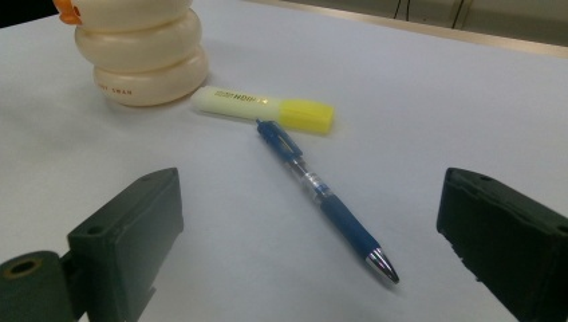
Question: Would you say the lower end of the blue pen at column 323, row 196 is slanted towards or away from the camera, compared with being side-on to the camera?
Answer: Towards the camera.

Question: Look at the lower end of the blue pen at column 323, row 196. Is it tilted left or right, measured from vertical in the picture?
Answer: Right.

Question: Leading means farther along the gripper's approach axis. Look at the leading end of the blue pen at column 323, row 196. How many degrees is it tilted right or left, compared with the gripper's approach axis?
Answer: Left by 30°.

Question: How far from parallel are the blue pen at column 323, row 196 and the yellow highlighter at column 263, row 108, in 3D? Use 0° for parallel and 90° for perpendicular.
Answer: 44°.

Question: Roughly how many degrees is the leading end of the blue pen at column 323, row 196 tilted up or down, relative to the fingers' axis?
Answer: Up by 25°.

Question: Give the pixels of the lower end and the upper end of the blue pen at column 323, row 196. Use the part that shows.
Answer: column 395, row 284 and column 260, row 117

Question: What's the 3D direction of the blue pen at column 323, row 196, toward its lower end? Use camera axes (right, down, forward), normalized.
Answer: [0.47, 0.61, -0.64]

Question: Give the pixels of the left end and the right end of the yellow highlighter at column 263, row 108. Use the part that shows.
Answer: column 191, row 96 and column 332, row 120

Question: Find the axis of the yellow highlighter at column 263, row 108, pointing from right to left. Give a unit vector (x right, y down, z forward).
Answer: [-0.95, -0.20, 0.24]

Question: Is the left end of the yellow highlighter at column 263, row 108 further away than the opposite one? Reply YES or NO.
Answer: YES

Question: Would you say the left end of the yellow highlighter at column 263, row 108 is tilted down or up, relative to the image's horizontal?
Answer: Up.

